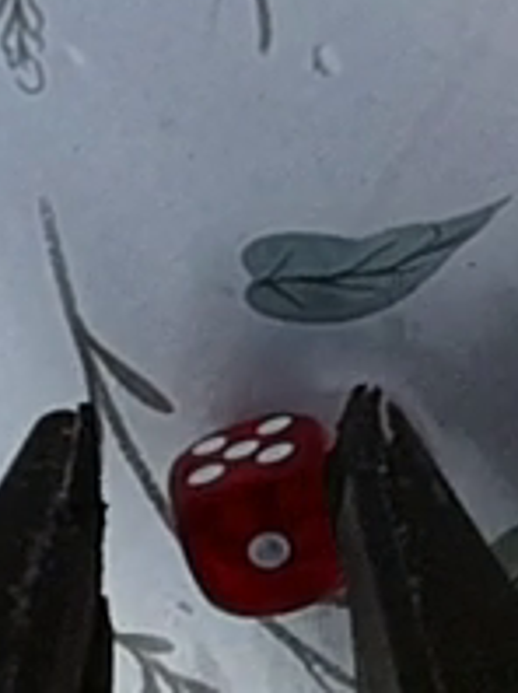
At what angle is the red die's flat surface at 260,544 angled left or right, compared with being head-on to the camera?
1 degree right

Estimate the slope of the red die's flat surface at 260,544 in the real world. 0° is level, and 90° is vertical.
3 degrees

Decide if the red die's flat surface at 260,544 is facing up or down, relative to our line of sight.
Down

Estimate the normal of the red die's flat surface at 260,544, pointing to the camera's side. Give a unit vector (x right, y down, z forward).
[0.02, 0.37, -0.93]

